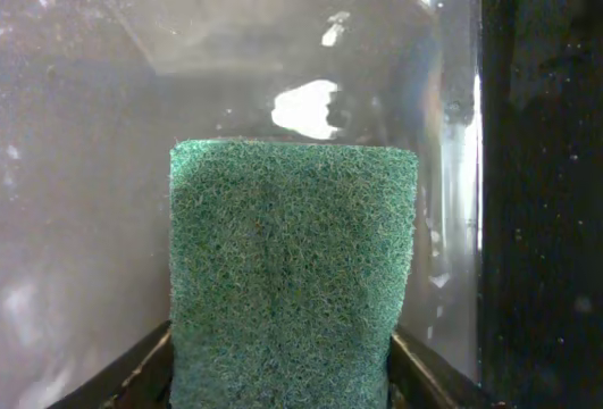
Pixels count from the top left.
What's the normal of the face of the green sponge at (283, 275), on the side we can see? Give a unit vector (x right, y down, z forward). (0.05, 0.06, -1.00)
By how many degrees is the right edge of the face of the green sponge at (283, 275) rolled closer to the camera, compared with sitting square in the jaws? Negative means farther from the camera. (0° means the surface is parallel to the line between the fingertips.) 0
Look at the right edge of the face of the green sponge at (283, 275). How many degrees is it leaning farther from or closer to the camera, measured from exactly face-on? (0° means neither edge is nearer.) 0°.
